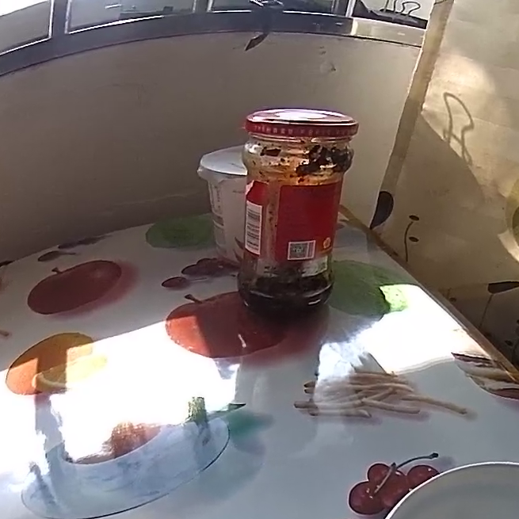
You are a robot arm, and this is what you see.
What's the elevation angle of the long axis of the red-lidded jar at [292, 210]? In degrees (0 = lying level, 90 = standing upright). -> 89°
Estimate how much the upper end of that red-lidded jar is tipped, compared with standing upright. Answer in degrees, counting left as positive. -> 0
